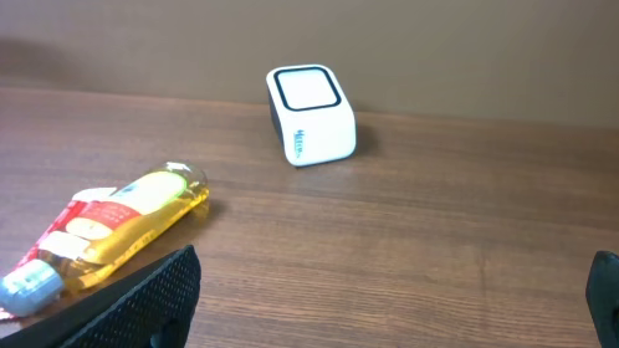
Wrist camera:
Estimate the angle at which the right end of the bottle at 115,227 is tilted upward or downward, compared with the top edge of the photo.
35 deg up

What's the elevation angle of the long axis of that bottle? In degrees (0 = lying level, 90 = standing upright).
4 deg

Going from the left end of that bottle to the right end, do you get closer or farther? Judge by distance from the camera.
farther

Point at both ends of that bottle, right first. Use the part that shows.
199,167 and 1,306

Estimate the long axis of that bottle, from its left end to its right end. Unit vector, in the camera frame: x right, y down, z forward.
(0.52, -0.54, 0.66)

